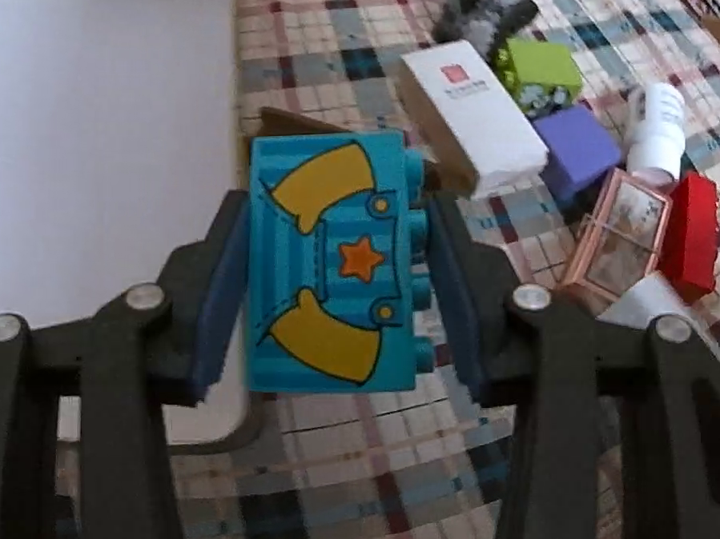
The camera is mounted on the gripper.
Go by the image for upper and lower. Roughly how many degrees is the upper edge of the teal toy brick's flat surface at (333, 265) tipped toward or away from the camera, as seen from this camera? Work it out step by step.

Normal (right, down, forward): [-0.06, -0.14, -0.99]
Result: Away from the camera by 9 degrees

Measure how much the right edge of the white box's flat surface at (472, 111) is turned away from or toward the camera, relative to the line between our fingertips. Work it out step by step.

Normal (right, down, forward): [0.12, -0.35, -0.93]
Line between the fingertips: [1.00, -0.01, 0.06]
Result: Away from the camera by 4 degrees

